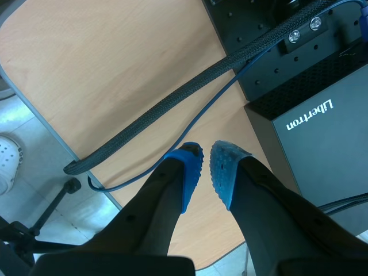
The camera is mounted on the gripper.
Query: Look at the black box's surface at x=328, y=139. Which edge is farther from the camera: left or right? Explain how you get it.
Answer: Normal (right, down, forward): (0.16, 0.31, -0.94)
Result: right
